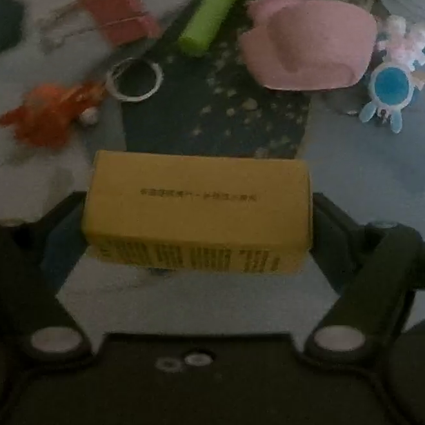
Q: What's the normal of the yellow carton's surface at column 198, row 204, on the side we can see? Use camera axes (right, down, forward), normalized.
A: [-0.01, -0.43, -0.90]
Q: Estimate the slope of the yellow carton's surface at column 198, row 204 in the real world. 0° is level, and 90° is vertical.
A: 6°
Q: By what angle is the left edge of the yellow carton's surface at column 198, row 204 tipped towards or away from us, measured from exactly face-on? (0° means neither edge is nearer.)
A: 2° away from us
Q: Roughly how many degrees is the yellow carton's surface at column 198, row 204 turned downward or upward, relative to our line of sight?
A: 26° upward
